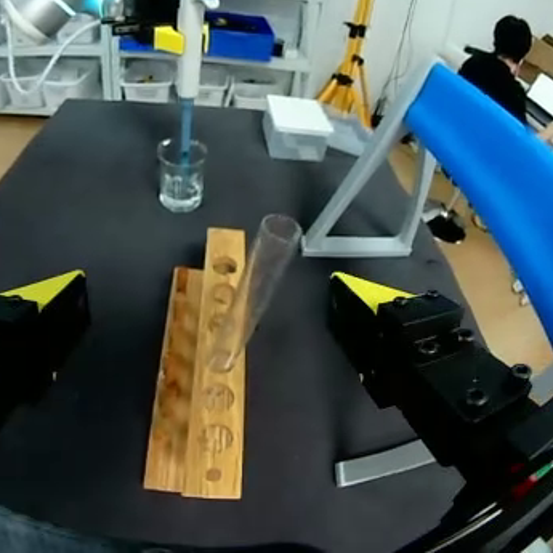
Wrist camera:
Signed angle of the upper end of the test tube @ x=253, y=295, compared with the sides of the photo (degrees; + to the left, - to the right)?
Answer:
-26
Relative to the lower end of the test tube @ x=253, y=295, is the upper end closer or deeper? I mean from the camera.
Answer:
Closer
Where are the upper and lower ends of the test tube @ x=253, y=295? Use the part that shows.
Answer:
x=288, y=217 and x=215, y=370
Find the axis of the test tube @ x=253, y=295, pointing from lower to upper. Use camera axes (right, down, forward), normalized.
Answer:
x=0.32, y=-0.67, z=-0.67
